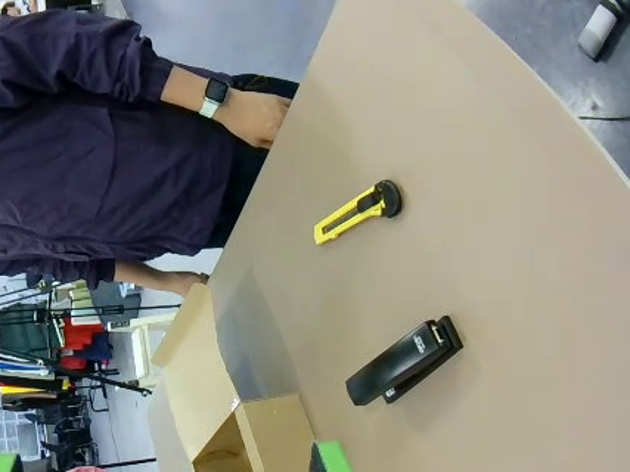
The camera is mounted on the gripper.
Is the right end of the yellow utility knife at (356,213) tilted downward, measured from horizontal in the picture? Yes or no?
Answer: no
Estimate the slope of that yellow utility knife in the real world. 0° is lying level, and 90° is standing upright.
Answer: 2 deg
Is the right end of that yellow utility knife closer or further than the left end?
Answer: closer
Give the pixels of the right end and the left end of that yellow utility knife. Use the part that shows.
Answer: (399,191) and (312,235)
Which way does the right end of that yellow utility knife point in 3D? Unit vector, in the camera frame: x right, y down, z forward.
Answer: x=0.53, y=-0.26, z=-0.81
